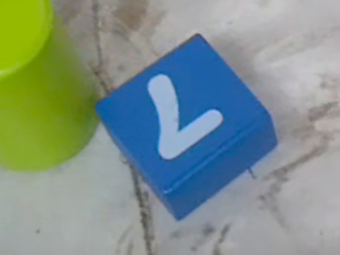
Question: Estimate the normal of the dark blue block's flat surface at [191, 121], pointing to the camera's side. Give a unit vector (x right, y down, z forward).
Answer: [-0.21, -0.47, -0.86]

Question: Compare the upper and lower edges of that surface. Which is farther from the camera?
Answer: Upper

